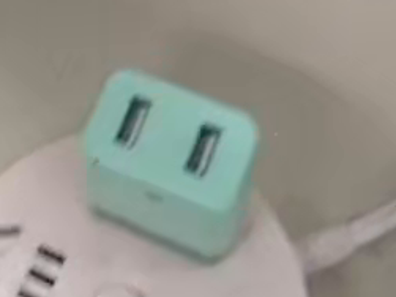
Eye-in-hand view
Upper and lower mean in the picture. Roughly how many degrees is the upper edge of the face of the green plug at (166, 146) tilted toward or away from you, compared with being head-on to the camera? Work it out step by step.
Normal (right, down, forward): x=0.04, y=-0.37, z=-0.93
Result: 22 degrees away.
